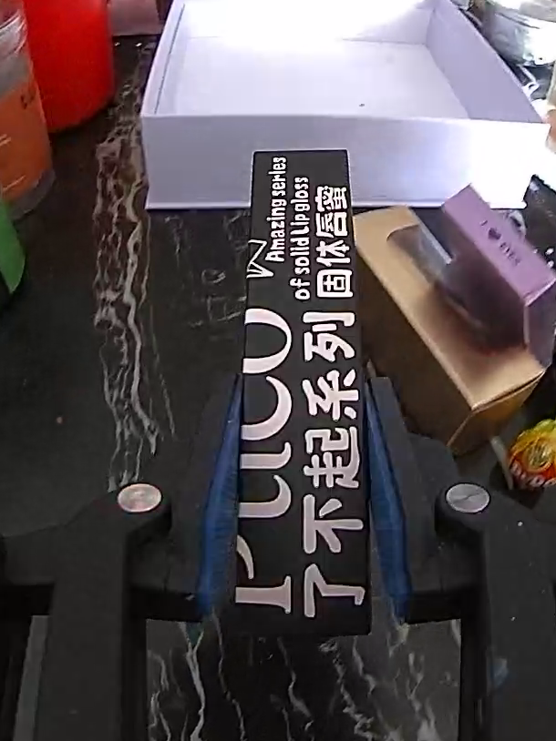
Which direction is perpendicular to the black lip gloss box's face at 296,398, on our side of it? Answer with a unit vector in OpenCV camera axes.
(-0.06, -0.37, -0.93)
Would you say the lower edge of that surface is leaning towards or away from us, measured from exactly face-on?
Towards.
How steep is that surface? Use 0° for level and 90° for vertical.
11°.
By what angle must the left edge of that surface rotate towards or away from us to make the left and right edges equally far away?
Turn it towards us by 2°.
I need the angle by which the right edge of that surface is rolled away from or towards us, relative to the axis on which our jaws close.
Towards by 3°.
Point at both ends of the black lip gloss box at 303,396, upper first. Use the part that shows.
298,151 and 308,638
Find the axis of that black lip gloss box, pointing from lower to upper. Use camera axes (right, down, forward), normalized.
(0.00, -0.93, 0.37)
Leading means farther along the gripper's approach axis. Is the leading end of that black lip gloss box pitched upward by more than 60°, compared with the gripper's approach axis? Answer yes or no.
No.
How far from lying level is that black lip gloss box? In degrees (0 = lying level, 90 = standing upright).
10°.
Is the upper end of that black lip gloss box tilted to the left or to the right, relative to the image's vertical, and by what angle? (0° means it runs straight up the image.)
Left by 1°.
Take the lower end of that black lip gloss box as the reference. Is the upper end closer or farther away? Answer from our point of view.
Farther away.
